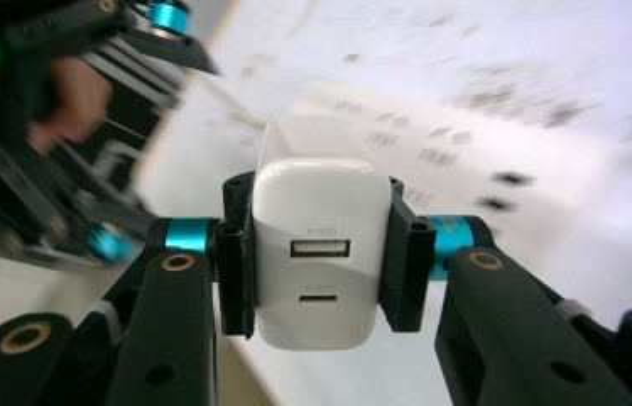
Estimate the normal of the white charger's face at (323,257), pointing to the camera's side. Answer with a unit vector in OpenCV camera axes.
(0.10, 0.32, -0.94)
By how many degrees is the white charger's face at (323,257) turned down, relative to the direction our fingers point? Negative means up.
1
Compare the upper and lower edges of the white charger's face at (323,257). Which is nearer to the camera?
The upper edge
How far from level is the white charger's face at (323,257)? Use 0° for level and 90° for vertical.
61°
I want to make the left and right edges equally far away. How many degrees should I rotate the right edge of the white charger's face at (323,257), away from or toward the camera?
Turn it toward the camera by 8°
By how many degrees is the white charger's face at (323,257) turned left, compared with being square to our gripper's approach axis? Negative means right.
1
